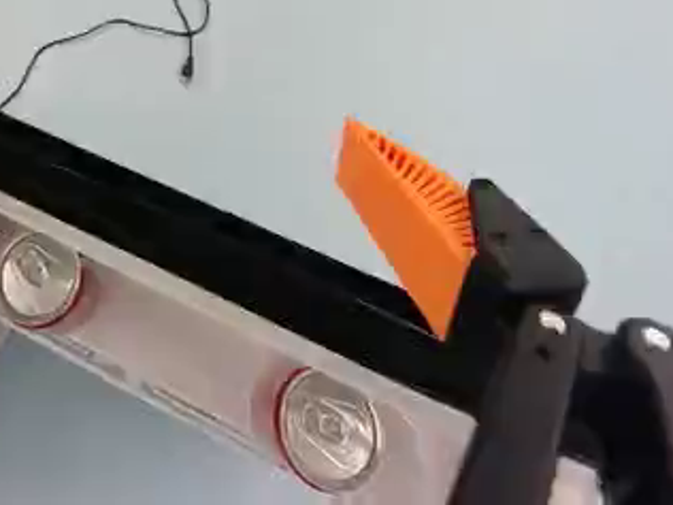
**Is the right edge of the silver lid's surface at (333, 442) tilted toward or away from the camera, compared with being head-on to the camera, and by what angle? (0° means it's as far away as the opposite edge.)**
Away by 7 degrees.

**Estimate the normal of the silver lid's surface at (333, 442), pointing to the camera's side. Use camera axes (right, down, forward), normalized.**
[0.15, -0.05, -0.99]

